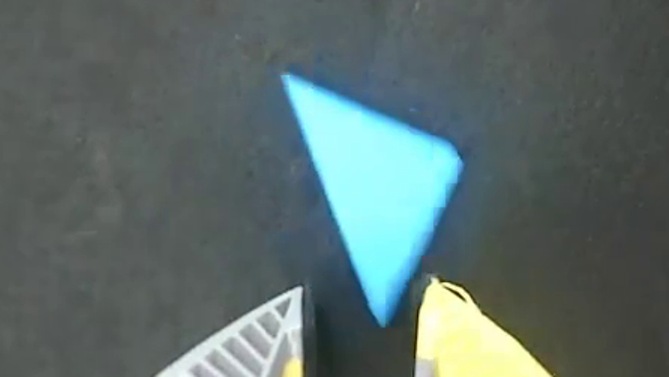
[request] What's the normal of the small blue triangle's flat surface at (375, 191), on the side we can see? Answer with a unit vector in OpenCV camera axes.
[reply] [0.00, 0.06, -1.00]
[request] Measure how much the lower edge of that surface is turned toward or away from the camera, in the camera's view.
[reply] Away by 4 degrees.
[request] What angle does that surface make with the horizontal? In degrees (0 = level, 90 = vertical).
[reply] 1 degree.
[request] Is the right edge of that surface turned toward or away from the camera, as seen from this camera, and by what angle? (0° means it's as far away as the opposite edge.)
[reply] Away by 3 degrees.
